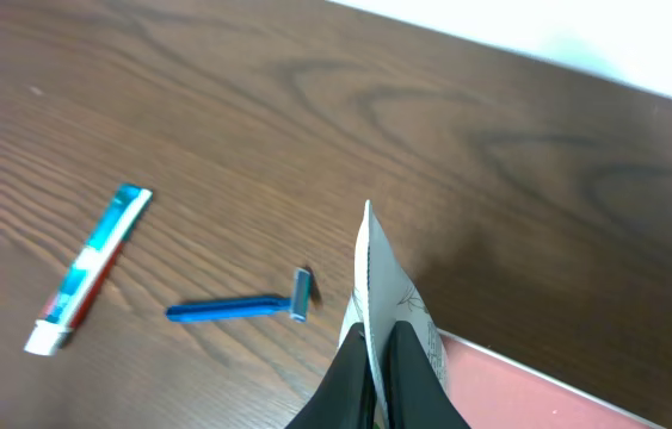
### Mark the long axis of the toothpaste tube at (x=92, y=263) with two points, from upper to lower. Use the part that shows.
(x=137, y=185) and (x=38, y=354)

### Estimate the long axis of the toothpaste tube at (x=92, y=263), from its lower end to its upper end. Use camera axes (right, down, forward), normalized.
[0.33, -0.89, 0.31]

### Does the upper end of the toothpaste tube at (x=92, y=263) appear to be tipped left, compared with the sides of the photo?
No.

